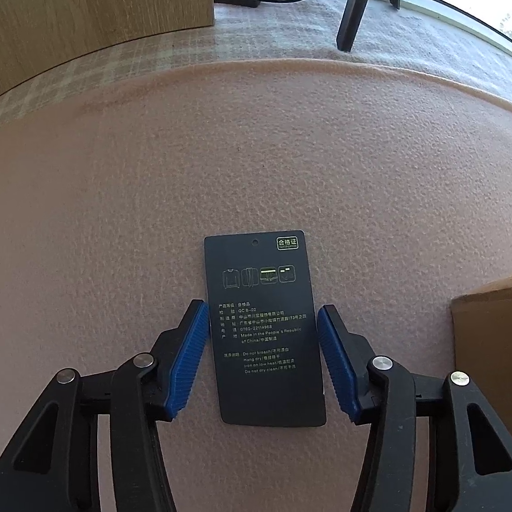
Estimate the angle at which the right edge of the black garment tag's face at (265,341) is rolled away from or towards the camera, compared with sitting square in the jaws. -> 1° away
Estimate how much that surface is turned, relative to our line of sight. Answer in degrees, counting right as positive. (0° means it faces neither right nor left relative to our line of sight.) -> 3
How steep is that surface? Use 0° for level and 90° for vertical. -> 2°
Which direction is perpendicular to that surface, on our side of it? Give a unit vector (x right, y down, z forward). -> x=0.01, y=-0.21, z=-0.98
